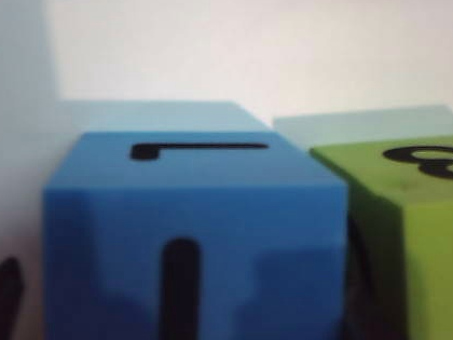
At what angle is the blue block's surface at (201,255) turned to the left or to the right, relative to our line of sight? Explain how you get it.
Normal (right, down, forward): (0.12, 0.25, -0.96)
Result: 5 degrees right
